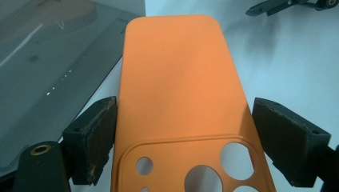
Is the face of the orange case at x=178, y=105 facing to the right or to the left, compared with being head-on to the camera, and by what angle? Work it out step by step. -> Normal (right, down, forward): x=-0.01, y=-0.48, z=-0.87
Result: Right by 3°.
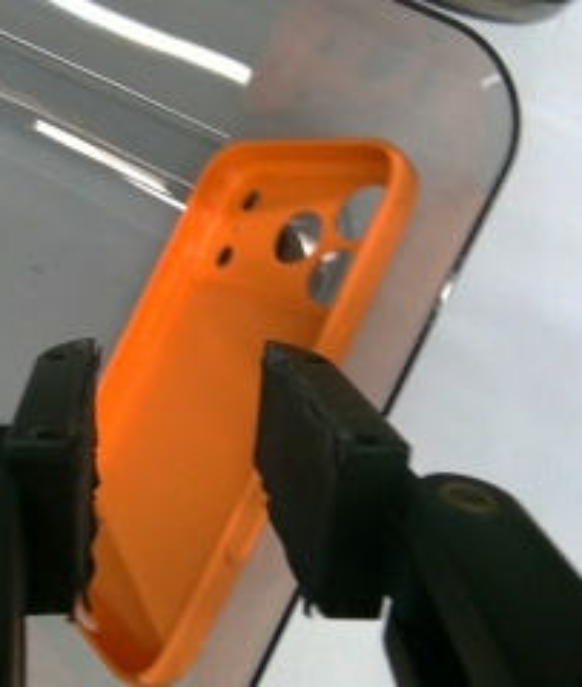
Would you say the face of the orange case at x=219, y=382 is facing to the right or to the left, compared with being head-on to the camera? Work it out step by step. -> Normal (right, down, forward): x=-0.53, y=-0.35, z=-0.77
Result: Left.
